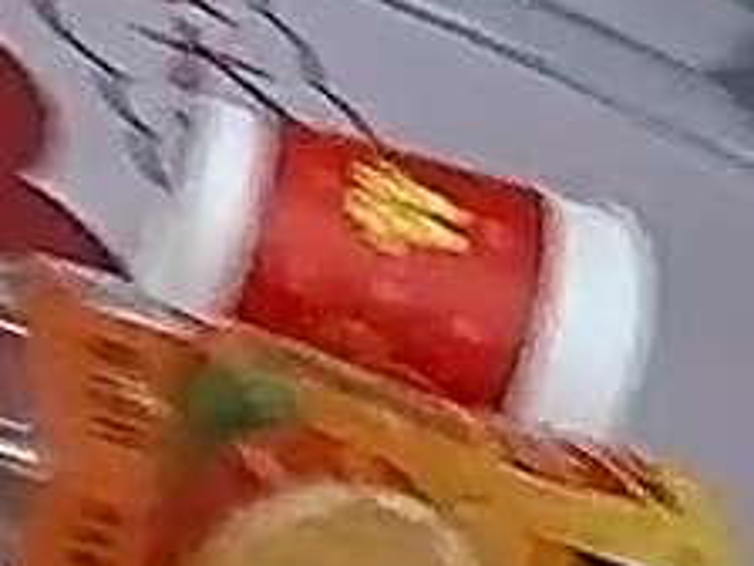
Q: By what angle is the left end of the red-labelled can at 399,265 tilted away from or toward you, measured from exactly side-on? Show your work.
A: Ends: left 146,191; right 647,354
Axis, right to left (right, down, forward): (-0.96, -0.27, -0.10)
Result: Toward by 6°
